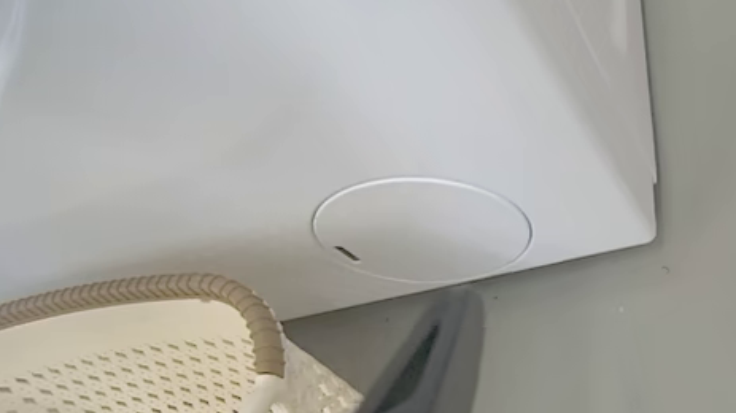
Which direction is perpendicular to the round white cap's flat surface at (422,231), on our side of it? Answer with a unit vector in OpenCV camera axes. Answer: [-0.09, 0.86, -0.50]
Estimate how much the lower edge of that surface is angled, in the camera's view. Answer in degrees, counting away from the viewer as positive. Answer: 62
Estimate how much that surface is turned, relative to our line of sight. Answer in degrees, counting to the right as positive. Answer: -6
